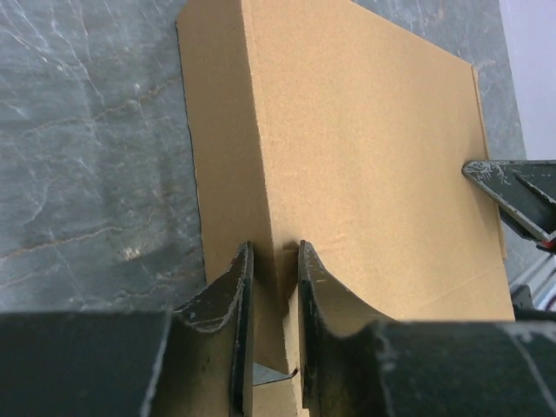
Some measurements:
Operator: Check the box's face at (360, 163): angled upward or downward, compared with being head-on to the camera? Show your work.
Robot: Normal (right, down, forward): x=0.61, y=-0.14, z=-0.78
Result: upward
